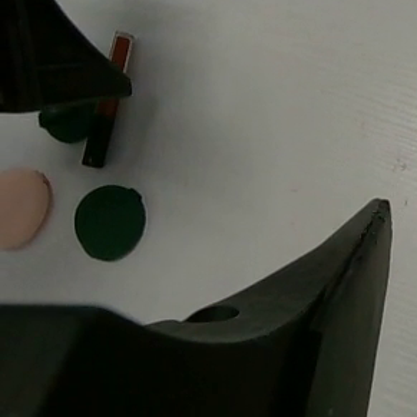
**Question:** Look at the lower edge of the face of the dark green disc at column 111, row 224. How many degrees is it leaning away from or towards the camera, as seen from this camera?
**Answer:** Towards by 6 deg.

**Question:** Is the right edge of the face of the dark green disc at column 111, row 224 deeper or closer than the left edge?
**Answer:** Closer.

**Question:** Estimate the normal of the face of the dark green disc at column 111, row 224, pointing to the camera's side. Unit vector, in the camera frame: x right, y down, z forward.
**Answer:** [-0.54, -0.10, -0.84]

